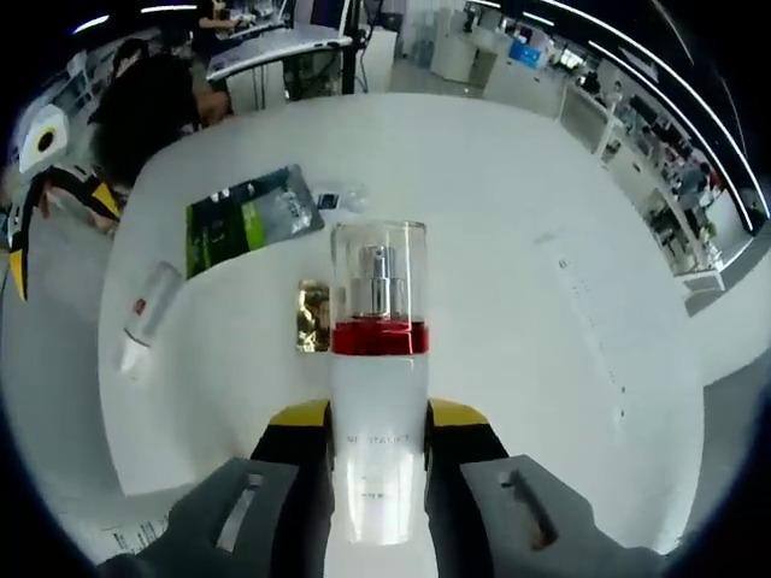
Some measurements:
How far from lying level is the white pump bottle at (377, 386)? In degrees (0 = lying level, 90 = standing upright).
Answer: 24°.
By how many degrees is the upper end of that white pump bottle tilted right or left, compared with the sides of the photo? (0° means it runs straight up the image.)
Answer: 1° left.
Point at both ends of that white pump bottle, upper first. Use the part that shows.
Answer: (374, 222) and (382, 545)
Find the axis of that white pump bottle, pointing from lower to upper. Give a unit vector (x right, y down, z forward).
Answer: [-0.02, -1.00, 0.03]
